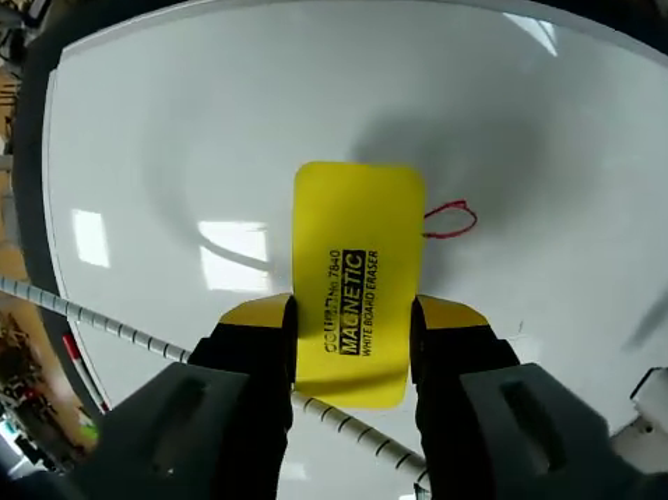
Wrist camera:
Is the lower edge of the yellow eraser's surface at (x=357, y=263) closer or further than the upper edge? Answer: further
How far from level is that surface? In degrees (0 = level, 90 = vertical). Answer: 7 degrees
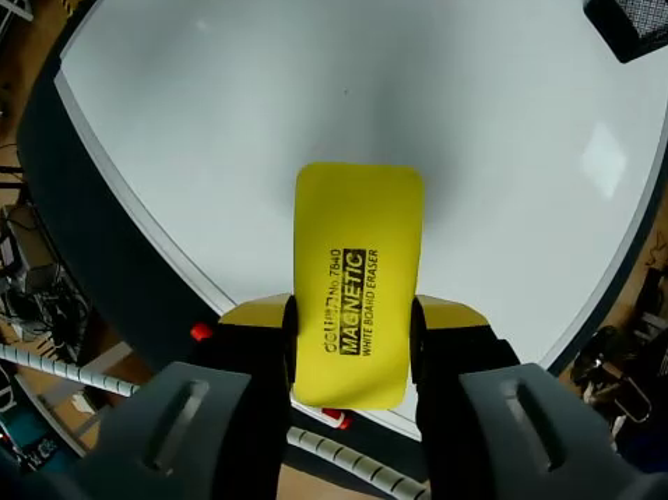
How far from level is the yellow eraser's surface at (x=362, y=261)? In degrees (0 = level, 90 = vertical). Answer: 9 degrees
